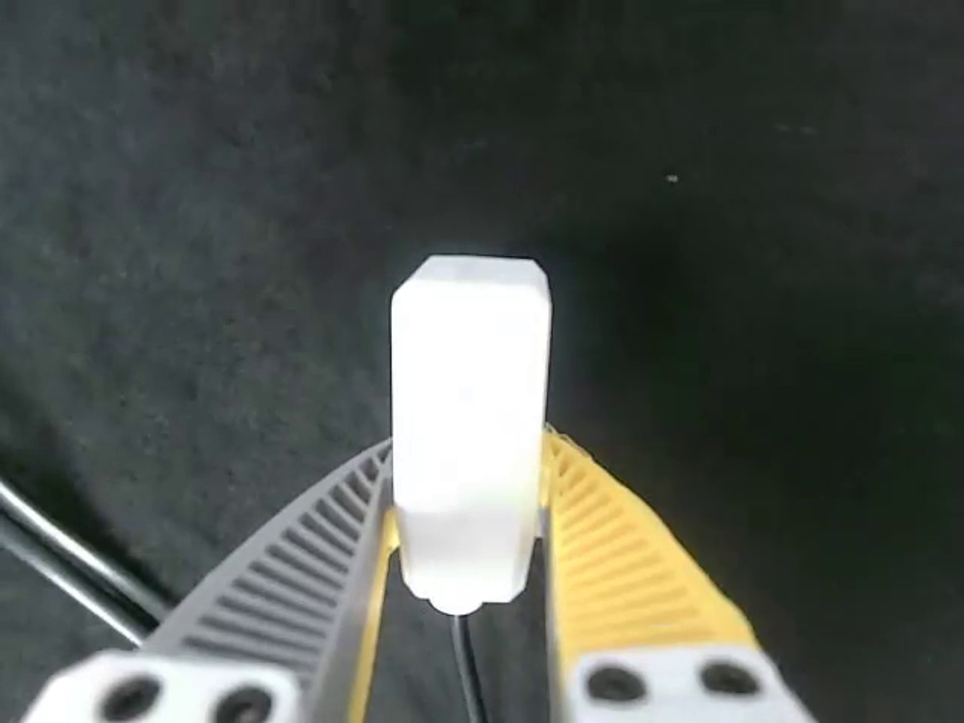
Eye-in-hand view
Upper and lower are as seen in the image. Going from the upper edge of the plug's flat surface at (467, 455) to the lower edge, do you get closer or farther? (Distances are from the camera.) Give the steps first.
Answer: Normal (right, down, forward): (-0.05, 0.34, -0.94)
Result: Farther
